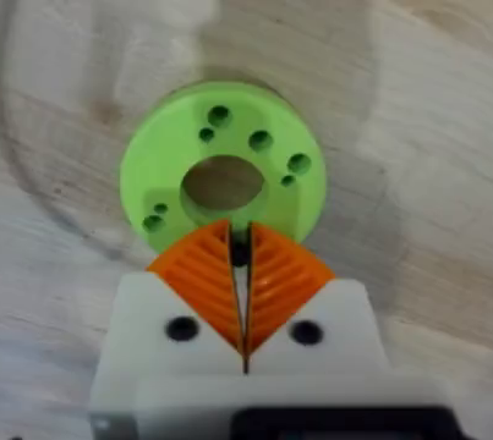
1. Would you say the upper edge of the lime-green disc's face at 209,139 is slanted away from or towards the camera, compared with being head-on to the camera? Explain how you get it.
Normal (right, down, forward): x=0.05, y=0.50, z=-0.86
Result: towards
